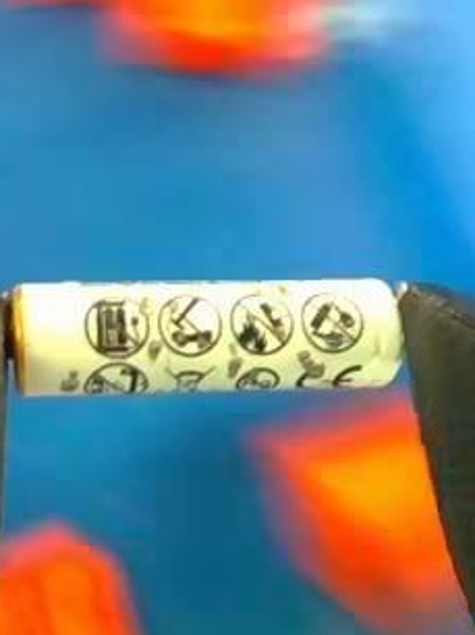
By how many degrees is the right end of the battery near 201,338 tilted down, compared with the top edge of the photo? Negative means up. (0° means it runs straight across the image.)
-2

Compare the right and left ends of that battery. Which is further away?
Right

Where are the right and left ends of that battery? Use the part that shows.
400,329 and 13,346

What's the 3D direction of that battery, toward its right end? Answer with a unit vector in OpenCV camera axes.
x=0.97, y=-0.05, z=0.26

